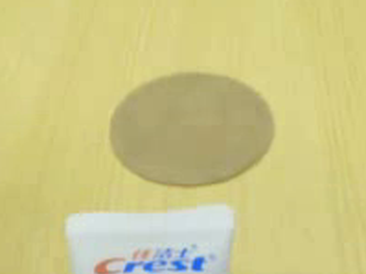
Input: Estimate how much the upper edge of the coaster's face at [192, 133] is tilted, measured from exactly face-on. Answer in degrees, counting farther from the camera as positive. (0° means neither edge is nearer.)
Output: 43
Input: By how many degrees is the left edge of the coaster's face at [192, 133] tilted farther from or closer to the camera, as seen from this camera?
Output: 4 degrees farther
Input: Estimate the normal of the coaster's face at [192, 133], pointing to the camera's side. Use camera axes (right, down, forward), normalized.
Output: [-0.06, -0.68, -0.73]
